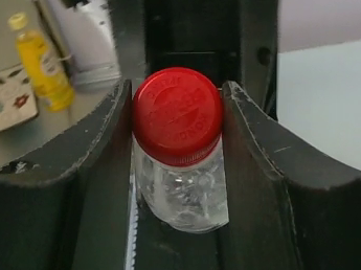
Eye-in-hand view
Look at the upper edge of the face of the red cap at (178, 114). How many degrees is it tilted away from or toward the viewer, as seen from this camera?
Away by 8 degrees.
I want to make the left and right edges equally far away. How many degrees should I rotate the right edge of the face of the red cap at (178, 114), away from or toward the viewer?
Turn it away from the viewer by 2 degrees.
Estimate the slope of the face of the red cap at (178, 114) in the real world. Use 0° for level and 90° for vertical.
34 degrees.
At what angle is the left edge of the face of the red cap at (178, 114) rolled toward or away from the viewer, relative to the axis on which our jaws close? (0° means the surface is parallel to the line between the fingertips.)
Away by 1 degree.
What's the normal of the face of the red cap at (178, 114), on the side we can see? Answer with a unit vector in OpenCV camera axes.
[-0.03, -0.10, -0.99]
